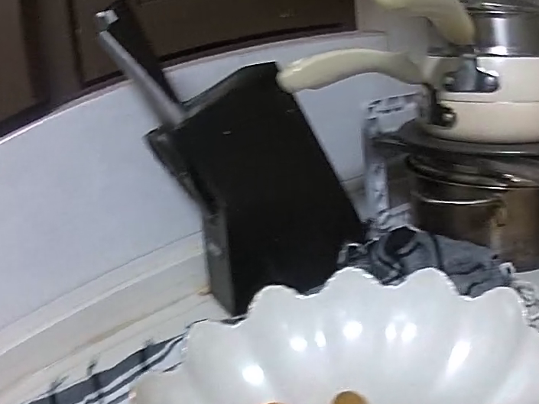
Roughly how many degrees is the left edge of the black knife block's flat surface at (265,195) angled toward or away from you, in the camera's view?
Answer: Toward by 21°
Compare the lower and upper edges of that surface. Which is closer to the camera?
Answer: Upper
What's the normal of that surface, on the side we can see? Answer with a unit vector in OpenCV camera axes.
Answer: (0.36, 0.20, -0.91)
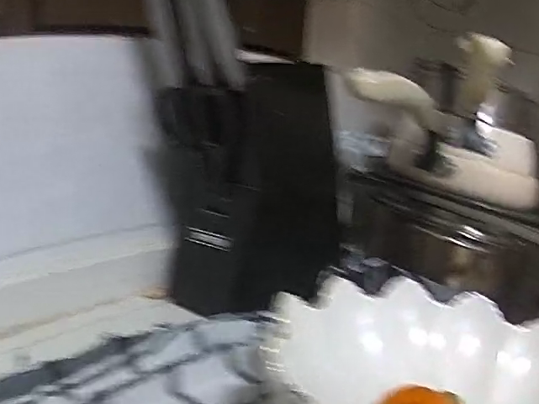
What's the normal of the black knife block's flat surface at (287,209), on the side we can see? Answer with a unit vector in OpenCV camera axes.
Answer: (0.72, 0.20, -0.66)
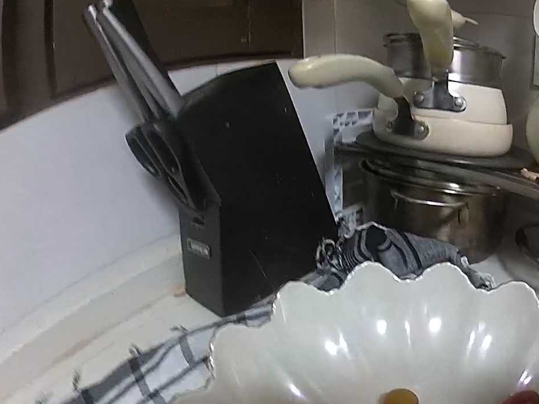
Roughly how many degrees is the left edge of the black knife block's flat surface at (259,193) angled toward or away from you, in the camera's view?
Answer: Toward by 36°
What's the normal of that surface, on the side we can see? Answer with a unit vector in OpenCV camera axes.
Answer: (0.60, 0.17, -0.78)
